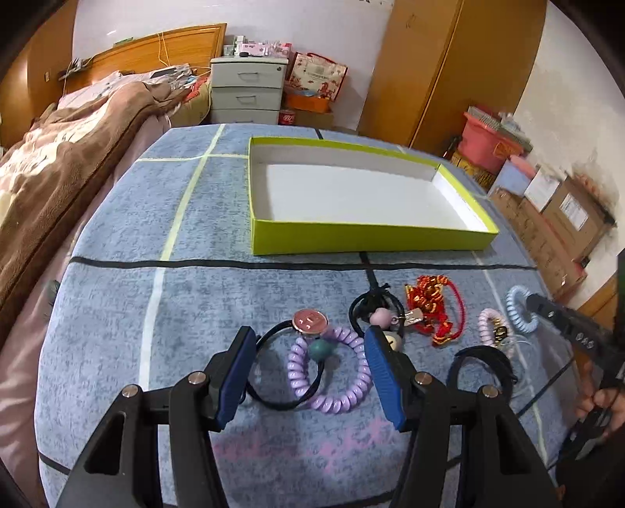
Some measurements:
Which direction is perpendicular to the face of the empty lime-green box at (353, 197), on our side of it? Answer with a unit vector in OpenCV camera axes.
(0.19, -0.65, -0.74)

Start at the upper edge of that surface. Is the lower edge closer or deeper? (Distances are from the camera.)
closer

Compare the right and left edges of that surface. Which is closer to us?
left

